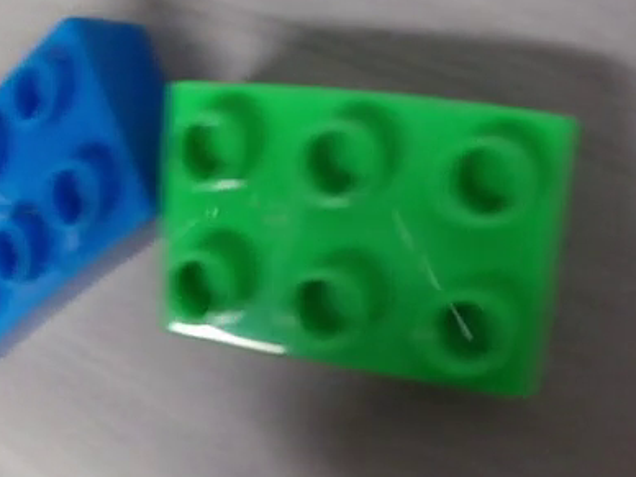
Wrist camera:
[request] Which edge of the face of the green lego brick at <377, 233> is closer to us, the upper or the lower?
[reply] The upper edge.
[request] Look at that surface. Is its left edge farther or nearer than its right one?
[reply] Farther.
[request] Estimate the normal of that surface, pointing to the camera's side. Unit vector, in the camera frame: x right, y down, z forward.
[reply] x=-0.35, y=0.17, z=-0.92
